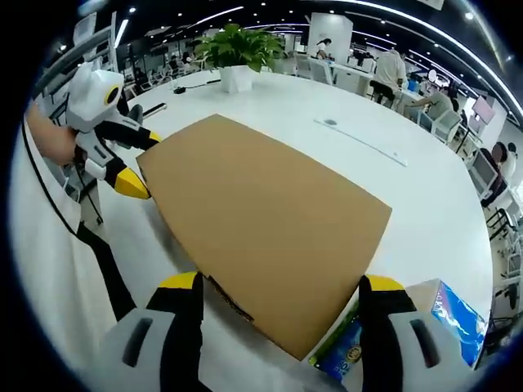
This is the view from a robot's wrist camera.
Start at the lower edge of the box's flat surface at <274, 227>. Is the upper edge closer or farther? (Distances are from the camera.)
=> farther
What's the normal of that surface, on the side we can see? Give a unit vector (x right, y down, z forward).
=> [-0.04, -0.63, -0.78]
